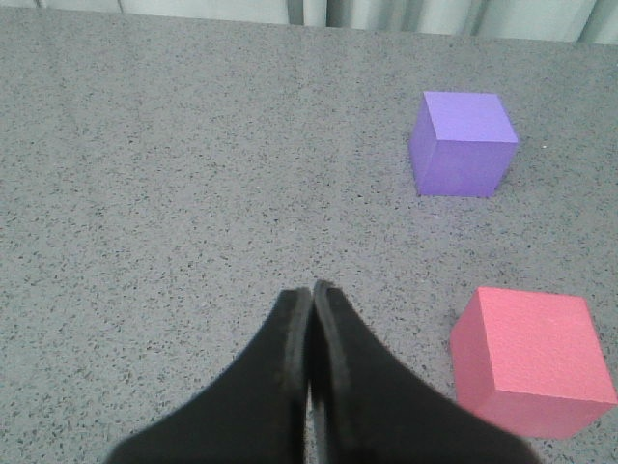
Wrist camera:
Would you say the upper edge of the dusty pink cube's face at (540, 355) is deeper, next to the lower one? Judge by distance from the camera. Yes
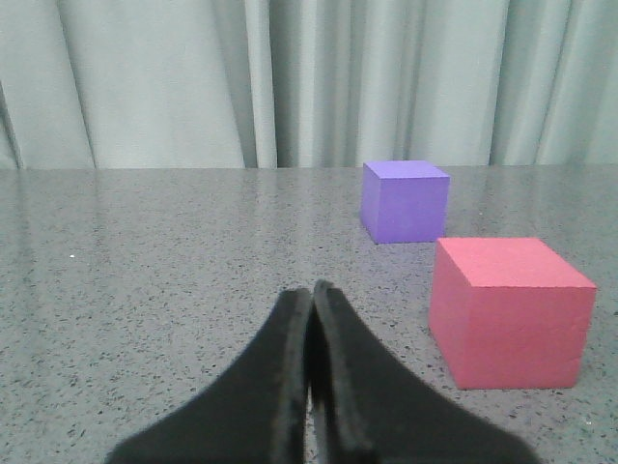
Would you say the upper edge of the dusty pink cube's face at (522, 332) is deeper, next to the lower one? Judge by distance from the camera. No
